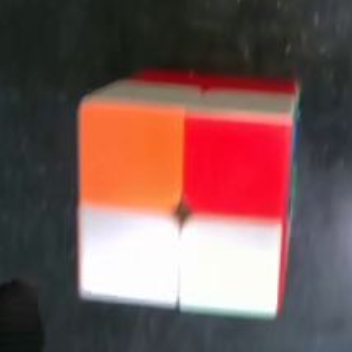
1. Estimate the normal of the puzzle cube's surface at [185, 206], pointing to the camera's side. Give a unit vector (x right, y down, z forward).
[-0.25, 0.32, -0.91]
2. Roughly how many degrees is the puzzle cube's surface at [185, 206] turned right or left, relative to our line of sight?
14° left
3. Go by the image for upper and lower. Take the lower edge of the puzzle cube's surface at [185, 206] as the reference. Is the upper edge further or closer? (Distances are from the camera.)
Closer
